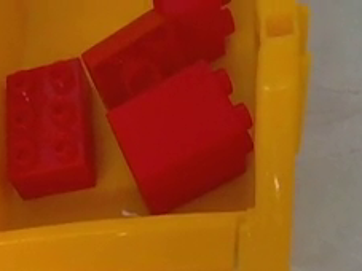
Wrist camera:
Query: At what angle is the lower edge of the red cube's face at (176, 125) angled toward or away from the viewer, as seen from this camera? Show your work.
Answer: Normal (right, down, forward): [-0.15, -0.45, -0.88]
Result: 28° toward the viewer
